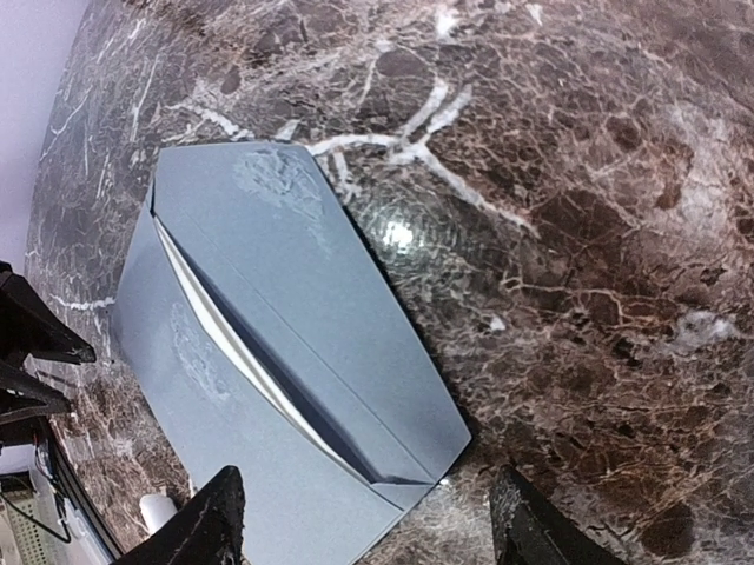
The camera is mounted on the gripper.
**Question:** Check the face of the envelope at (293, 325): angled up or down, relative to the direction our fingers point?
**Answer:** up

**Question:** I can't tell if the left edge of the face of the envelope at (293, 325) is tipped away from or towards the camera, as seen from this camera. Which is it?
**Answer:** away

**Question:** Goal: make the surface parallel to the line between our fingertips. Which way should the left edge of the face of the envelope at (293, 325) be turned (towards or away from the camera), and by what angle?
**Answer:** turn it towards the camera by 32°

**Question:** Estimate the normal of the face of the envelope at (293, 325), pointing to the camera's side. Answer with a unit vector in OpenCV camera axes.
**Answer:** (-0.51, -0.07, -0.86)

